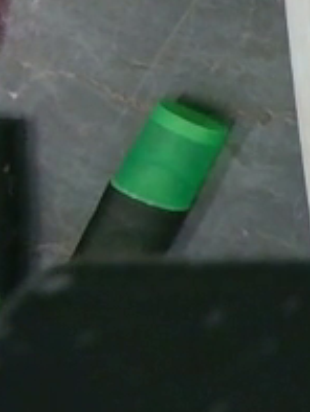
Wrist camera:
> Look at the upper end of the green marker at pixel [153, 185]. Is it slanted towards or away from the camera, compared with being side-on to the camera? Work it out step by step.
Ends: upper [196, 107]; lower [107, 269]
Axis, lower to upper (right, down, forward): x=0.37, y=-0.84, z=-0.40
Result: Towards.
